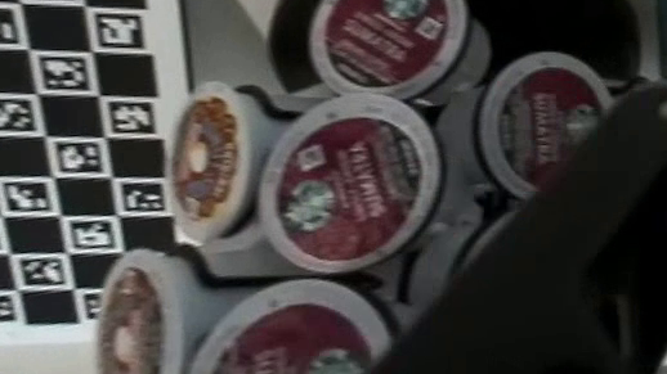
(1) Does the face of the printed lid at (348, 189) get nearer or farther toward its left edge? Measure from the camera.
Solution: farther
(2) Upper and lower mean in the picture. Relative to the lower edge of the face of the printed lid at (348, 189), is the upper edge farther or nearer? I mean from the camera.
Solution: farther
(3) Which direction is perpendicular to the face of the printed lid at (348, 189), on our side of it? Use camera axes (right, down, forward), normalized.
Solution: (-0.31, -0.15, -0.94)
